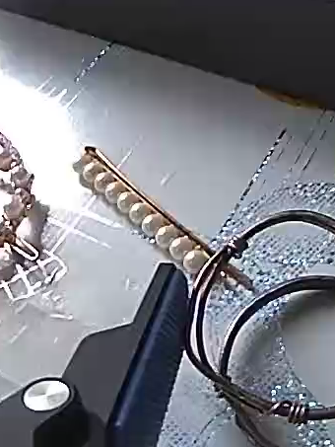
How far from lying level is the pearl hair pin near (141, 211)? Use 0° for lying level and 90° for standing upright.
0 deg.
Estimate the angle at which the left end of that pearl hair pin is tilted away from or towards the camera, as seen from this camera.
Away by 36 deg.
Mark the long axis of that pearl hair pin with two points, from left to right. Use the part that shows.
(79, 155) and (205, 265)
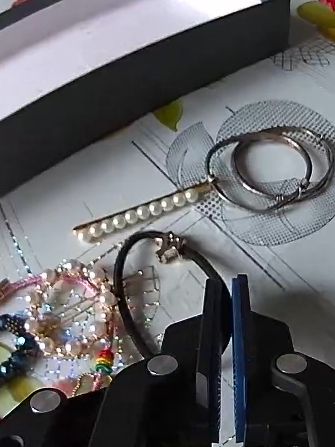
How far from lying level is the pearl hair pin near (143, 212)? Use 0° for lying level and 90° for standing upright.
2 deg.
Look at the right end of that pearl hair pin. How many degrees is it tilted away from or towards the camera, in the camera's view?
Towards by 3 deg.
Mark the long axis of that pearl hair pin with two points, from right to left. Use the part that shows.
(213, 187) and (74, 237)
